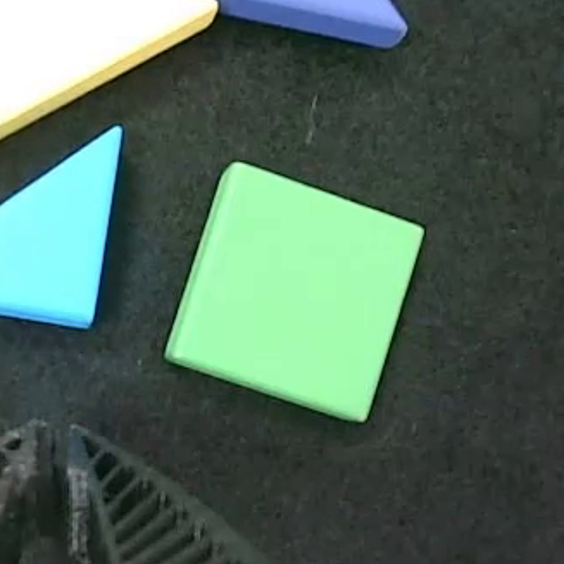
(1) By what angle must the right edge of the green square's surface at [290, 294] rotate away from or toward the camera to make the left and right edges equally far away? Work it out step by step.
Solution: Normal (right, down, forward): (0.29, -0.14, -0.95)
Result: turn it 17° toward the camera
